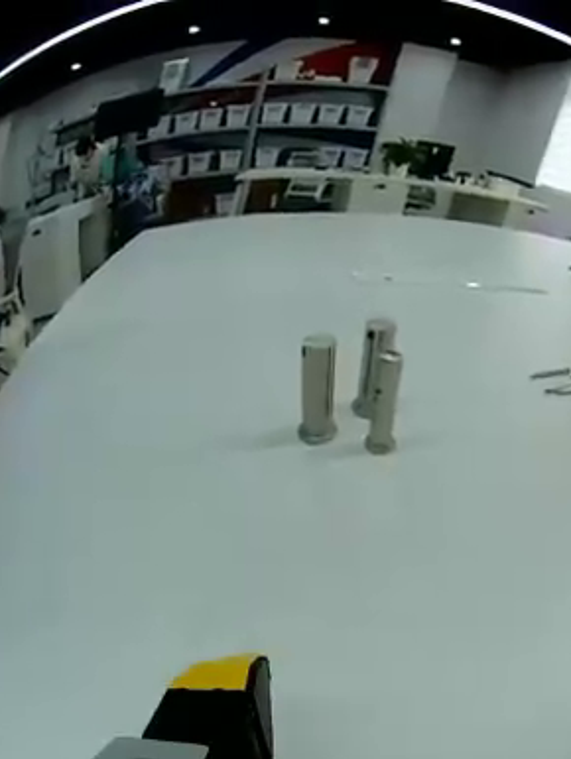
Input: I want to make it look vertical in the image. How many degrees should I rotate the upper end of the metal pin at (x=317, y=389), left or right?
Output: turn it left by 1°
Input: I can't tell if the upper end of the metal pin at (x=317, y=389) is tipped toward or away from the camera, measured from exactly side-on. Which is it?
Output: toward
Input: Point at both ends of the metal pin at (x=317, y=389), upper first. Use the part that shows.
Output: (x=319, y=335) and (x=318, y=443)
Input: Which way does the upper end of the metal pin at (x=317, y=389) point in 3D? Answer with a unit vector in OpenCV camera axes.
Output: x=-0.05, y=-0.86, z=-0.51
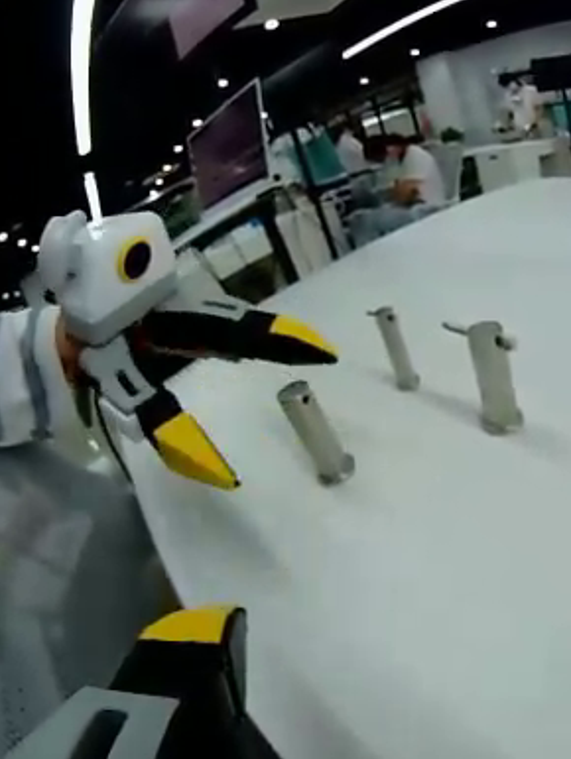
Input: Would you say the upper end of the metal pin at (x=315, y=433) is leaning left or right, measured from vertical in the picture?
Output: left
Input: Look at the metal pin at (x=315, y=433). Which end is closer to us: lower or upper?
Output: upper
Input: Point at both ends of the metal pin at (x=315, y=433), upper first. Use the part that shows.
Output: (x=288, y=384) and (x=342, y=481)
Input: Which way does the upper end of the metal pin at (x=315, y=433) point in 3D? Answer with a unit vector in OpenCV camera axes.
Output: x=-0.44, y=-0.80, z=-0.42
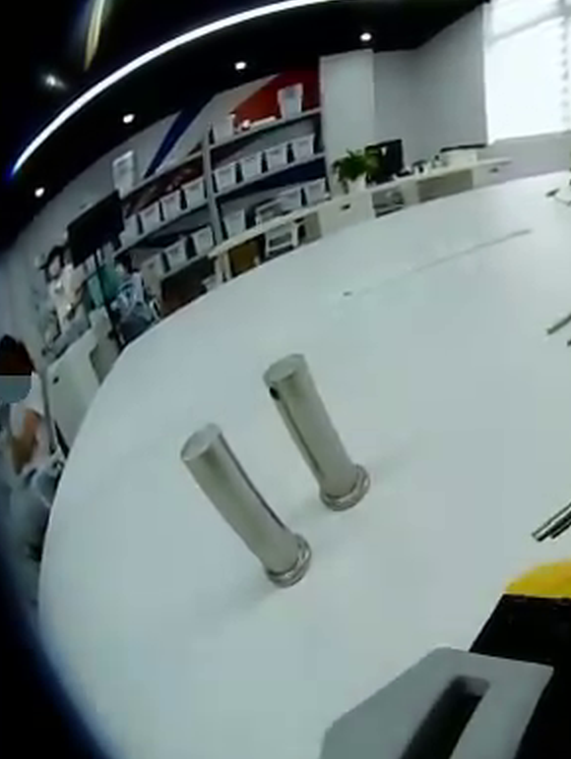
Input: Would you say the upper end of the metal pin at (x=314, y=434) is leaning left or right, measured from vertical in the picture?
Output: left
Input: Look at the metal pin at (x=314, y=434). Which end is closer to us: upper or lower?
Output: upper
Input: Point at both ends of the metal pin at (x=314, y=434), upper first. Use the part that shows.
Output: (x=279, y=361) and (x=355, y=504)
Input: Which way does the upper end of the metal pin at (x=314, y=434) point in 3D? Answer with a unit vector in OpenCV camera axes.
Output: x=-0.42, y=-0.83, z=-0.37
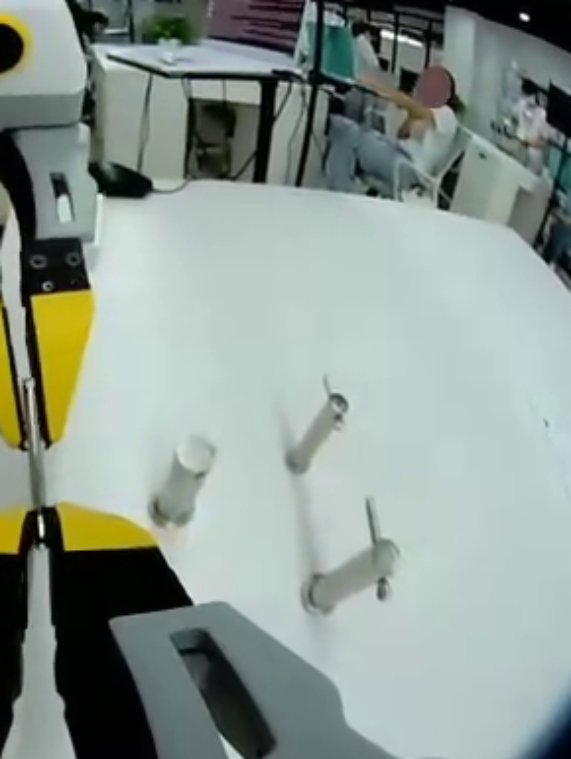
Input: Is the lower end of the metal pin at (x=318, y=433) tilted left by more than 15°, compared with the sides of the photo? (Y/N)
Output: Y
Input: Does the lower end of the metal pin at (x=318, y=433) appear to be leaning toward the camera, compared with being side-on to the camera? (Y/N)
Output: N
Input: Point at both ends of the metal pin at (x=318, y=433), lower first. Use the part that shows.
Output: (x=290, y=469) and (x=344, y=397)
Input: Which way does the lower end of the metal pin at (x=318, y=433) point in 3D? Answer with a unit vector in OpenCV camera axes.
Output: x=-0.35, y=0.64, z=0.68
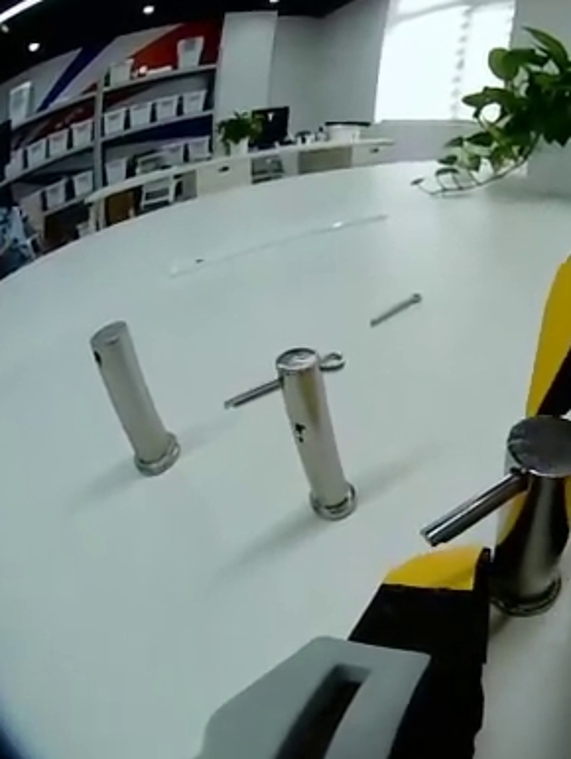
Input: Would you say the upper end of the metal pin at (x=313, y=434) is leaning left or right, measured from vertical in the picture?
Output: left
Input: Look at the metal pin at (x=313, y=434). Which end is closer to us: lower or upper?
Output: upper
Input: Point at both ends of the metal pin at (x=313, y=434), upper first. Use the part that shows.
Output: (x=293, y=349) and (x=340, y=518)
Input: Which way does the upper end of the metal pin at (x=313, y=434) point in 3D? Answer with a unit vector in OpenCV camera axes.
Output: x=-0.21, y=-0.81, z=-0.54
